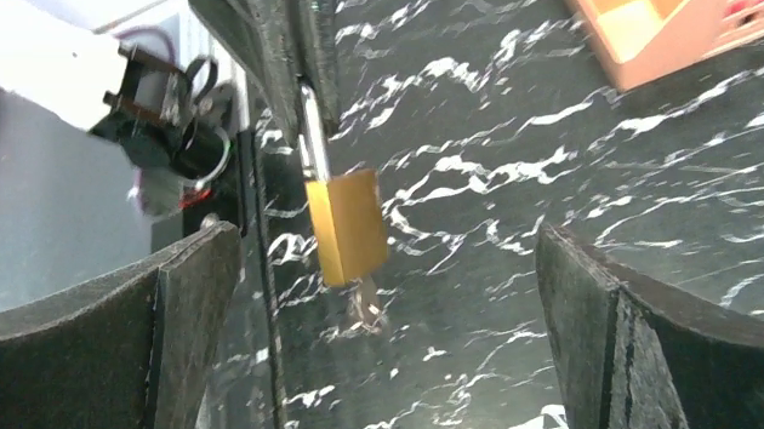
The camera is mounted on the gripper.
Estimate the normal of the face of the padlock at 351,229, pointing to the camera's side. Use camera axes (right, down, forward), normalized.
(0.67, -0.14, -0.73)
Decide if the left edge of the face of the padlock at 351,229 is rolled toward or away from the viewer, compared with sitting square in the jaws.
toward
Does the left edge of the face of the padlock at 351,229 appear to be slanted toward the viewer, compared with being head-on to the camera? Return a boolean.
true
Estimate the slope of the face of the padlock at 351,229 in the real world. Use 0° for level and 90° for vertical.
66 deg
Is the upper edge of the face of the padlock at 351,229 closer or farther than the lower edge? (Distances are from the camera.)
farther
